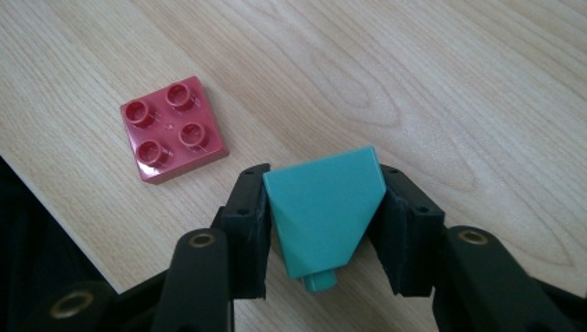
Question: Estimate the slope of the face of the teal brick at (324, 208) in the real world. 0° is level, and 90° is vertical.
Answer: 6 degrees

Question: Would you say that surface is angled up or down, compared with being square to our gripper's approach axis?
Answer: Up

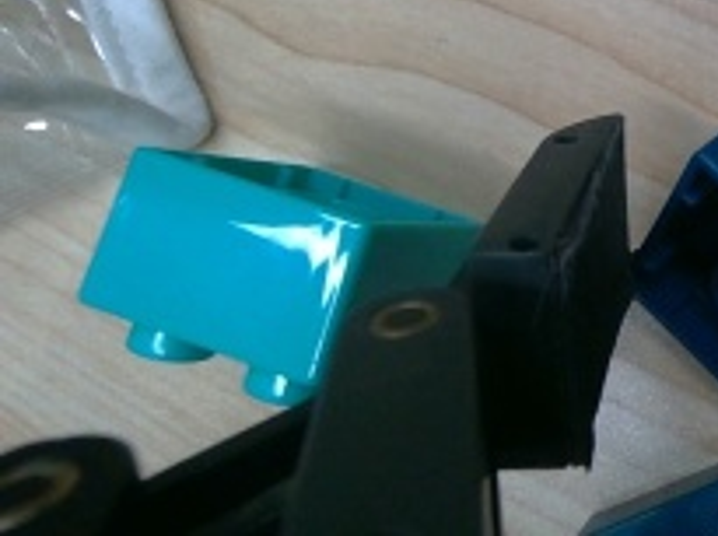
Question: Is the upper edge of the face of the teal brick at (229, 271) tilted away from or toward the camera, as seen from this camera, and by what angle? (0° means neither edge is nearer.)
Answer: 2 degrees toward

